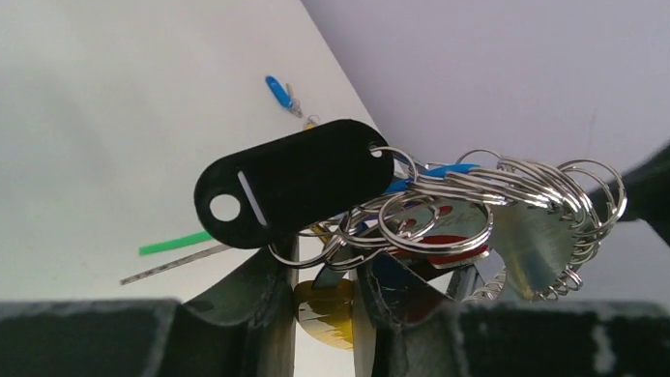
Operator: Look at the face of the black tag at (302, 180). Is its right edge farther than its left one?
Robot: yes
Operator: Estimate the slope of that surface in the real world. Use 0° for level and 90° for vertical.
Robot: 44 deg
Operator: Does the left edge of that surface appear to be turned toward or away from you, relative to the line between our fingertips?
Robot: toward
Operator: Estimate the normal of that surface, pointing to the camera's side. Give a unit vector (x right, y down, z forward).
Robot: [0.31, -0.10, -0.95]
